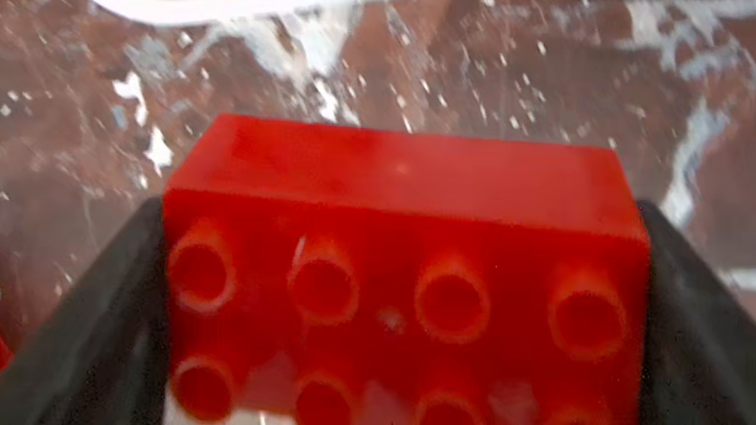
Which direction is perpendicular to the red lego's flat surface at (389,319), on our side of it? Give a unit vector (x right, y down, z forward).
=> [-0.12, 0.49, -0.86]
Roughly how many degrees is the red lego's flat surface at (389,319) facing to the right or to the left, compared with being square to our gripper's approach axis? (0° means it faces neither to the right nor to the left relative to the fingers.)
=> 8° left
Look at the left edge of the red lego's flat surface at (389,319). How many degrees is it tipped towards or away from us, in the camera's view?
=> 8° away
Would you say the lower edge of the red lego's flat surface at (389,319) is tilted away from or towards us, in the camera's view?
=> away
